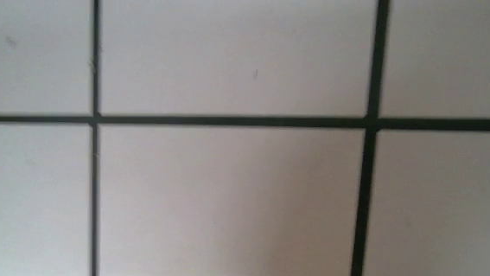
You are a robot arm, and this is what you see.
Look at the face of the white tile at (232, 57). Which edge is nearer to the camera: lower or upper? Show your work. Normal (right, down, forward): [-0.23, -0.10, -0.97]
Result: lower
